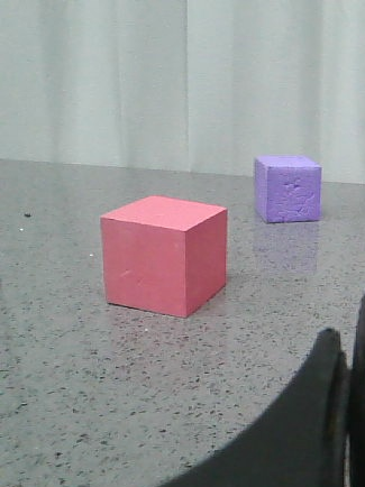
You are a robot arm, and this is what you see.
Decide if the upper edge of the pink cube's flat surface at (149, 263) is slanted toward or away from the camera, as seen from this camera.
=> toward
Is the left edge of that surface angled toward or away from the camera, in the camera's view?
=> away
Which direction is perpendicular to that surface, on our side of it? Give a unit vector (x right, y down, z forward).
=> [-0.49, 0.31, -0.81]
